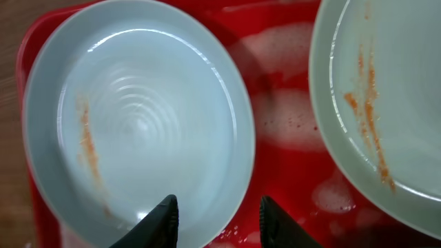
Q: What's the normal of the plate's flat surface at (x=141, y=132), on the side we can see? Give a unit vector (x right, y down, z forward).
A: x=-0.26, y=0.08, z=-0.96
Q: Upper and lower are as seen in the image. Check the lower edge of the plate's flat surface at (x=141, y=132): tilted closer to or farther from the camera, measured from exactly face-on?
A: Farther from the camera
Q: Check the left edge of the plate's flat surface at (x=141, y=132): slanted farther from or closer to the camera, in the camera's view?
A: Farther from the camera
